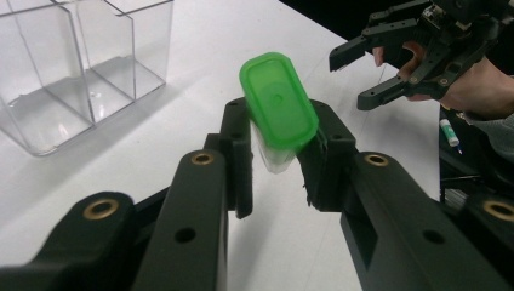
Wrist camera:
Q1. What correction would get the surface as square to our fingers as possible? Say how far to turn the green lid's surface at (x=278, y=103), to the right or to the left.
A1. turn it 1 deg right

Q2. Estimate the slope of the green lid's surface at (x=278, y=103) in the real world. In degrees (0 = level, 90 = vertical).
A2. 40 deg

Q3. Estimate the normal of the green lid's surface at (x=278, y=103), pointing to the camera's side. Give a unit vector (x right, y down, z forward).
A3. x=-0.02, y=-0.07, z=-1.00

